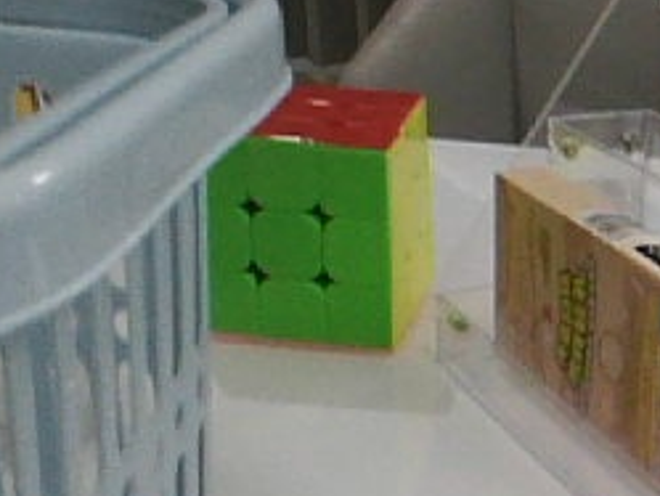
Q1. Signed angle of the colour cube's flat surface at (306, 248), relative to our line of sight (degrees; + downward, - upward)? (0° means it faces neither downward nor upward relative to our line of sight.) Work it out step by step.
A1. Normal (right, down, forward): (-0.21, 0.38, -0.90)
Result: 23

